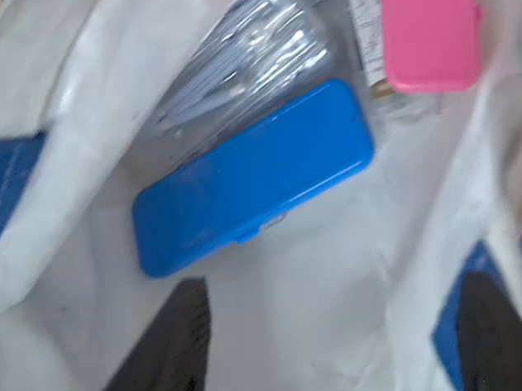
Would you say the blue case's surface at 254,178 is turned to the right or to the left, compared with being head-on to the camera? To the left
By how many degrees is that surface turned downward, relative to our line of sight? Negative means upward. 0
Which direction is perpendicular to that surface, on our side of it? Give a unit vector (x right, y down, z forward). (-0.41, 0.02, -0.91)
